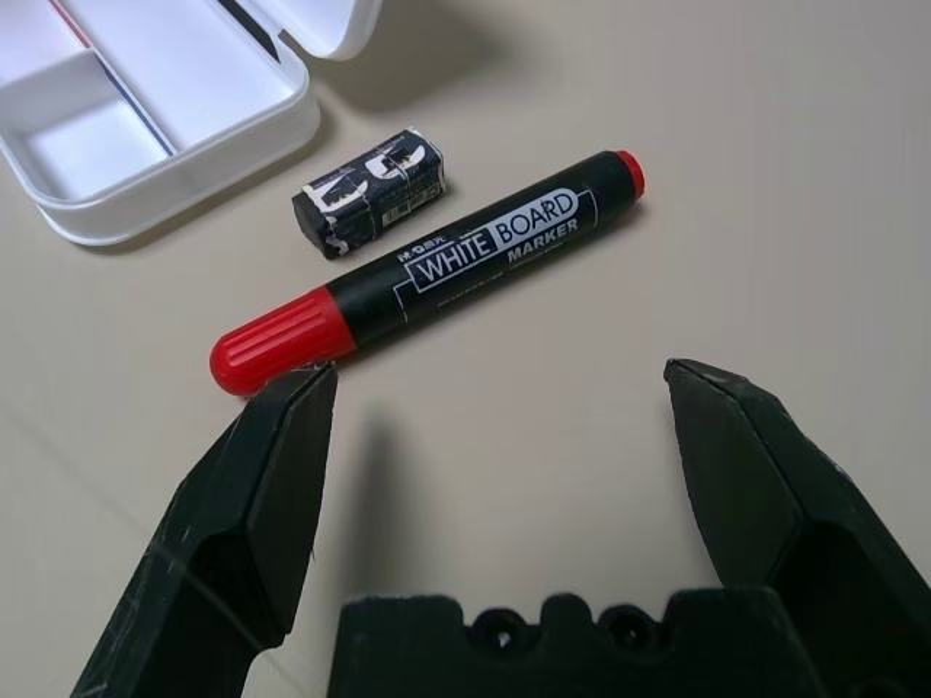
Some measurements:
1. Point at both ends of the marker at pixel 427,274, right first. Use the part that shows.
640,167 and 216,382
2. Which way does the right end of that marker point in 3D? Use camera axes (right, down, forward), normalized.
x=0.86, y=-0.47, z=0.22
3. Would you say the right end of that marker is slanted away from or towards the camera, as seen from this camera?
Away from the camera
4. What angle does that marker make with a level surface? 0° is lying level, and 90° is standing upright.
2 degrees
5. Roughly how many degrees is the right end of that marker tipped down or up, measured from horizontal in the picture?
27 degrees up
